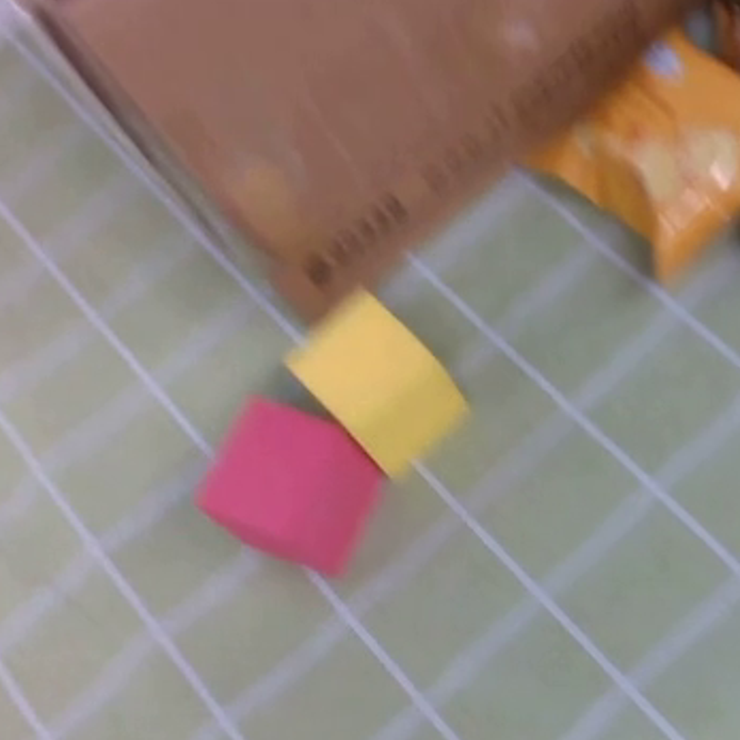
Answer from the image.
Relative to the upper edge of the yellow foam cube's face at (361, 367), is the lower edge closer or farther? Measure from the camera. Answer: Closer.
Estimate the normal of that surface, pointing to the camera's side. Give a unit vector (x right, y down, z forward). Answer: (-0.36, -0.45, -0.82)
